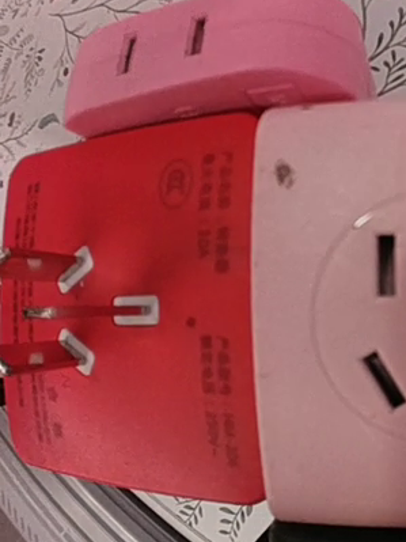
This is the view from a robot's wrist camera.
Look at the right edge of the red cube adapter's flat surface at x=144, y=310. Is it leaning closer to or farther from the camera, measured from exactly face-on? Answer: closer
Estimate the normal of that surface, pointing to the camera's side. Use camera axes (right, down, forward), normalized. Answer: (-0.48, -0.06, -0.87)
